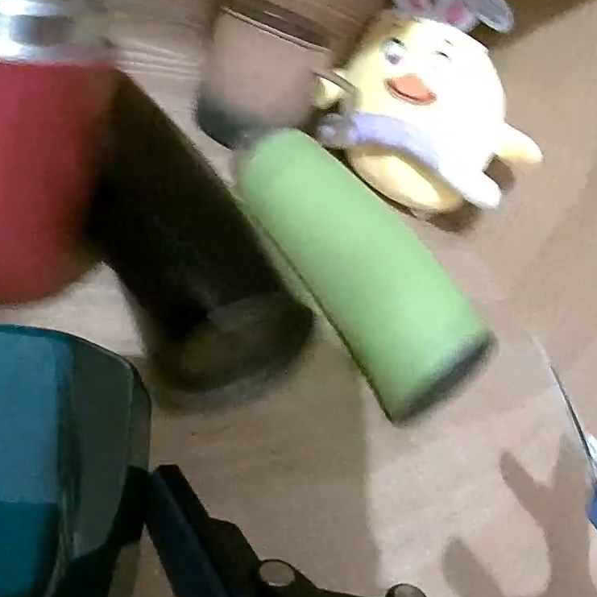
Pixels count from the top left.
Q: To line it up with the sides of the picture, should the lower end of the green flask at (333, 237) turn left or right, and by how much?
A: turn it 37 degrees left
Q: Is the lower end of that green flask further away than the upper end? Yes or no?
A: no
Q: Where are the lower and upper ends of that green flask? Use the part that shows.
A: (438, 404) and (200, 90)
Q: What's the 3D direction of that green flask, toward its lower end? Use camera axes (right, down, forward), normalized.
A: x=0.49, y=0.74, z=-0.45
